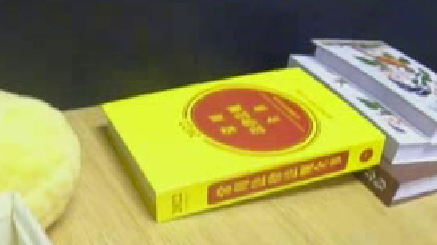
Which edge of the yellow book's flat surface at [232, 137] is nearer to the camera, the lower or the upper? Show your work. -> Normal (right, down, forward): (0.05, -0.82, -0.57)
Result: The lower edge.
